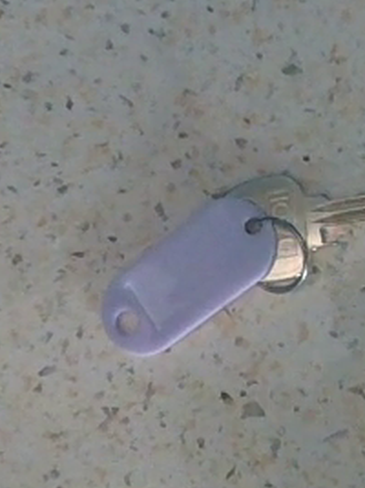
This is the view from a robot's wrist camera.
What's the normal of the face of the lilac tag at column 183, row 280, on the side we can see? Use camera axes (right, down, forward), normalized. [-0.28, -0.06, -0.96]
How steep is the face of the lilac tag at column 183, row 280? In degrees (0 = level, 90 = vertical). 2°.
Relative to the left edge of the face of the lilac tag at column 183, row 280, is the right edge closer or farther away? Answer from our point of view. Closer.
